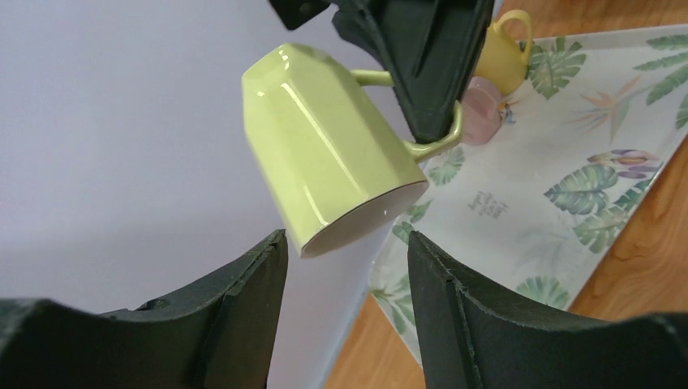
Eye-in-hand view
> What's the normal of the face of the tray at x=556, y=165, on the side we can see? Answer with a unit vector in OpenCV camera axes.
x=-0.82, y=-0.39, z=-0.43
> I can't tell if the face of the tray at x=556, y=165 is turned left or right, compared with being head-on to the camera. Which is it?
left
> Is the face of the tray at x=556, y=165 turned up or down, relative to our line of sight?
up
